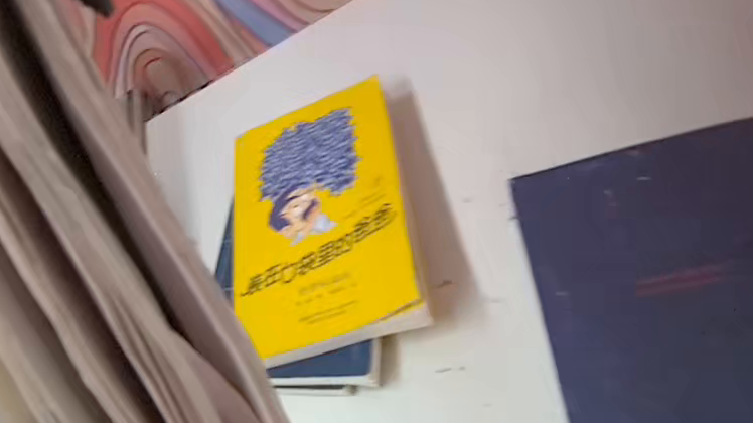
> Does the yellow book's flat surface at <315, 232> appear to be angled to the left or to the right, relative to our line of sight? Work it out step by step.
Normal (right, down, forward): [-0.39, -0.53, -0.75]
Result: Left.
